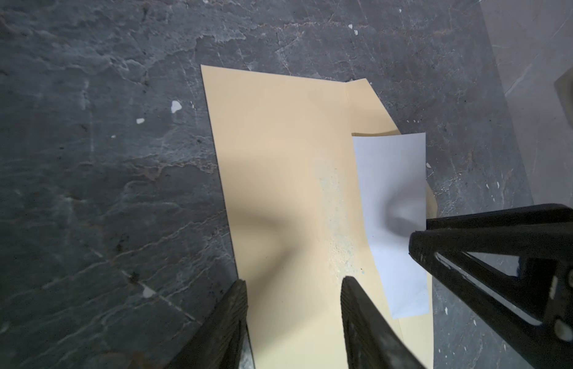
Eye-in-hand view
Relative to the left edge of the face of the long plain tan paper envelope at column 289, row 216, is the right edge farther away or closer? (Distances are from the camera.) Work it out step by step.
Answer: Normal (right, down, forward): [0.47, -0.14, -0.87]
Result: Farther away
